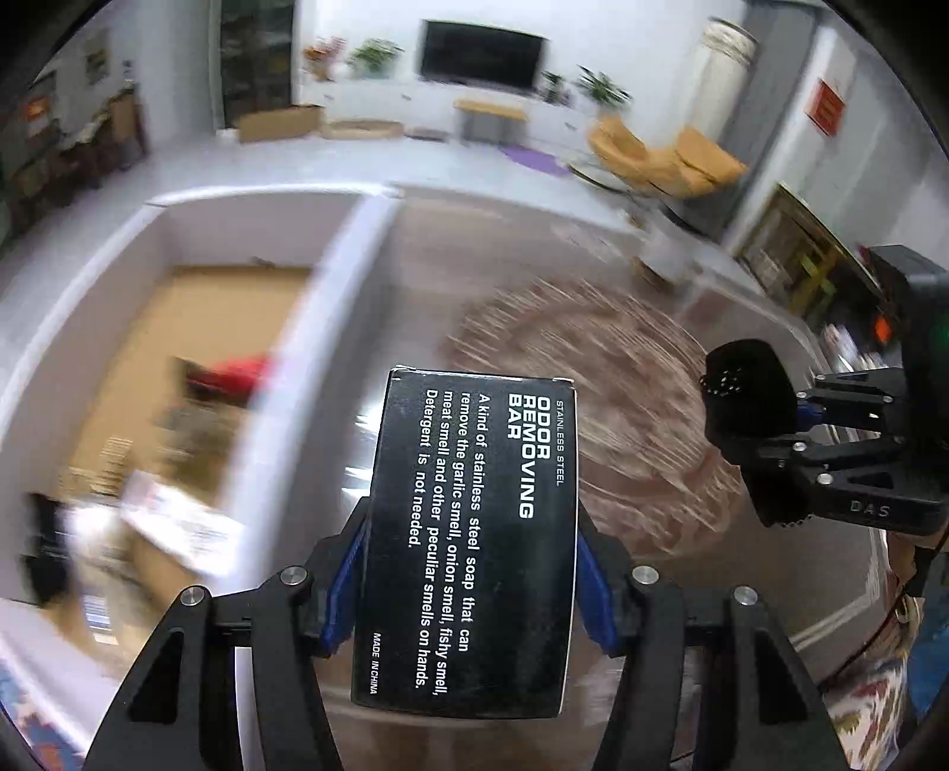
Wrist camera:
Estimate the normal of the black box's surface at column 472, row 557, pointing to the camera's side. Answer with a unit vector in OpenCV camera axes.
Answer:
(0.07, -0.45, -0.89)
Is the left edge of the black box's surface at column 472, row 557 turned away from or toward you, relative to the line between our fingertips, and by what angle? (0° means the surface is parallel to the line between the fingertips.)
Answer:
Toward by 2 degrees.
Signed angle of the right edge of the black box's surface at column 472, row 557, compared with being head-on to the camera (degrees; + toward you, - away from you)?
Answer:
-4
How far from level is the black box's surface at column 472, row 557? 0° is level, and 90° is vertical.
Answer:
10 degrees.
